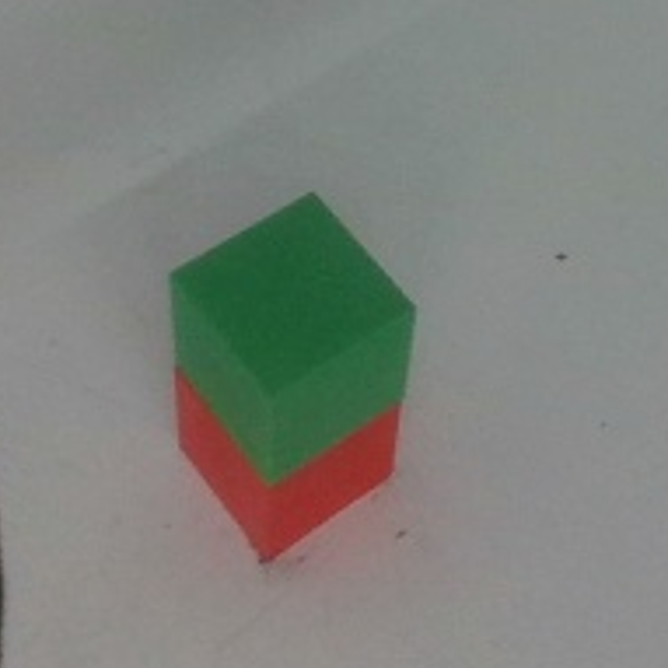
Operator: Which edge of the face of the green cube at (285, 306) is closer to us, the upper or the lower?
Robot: The lower edge
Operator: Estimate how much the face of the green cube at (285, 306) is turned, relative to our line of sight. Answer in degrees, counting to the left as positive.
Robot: 4
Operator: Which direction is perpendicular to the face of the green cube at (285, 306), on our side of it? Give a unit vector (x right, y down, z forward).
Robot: (-0.04, -0.52, -0.85)
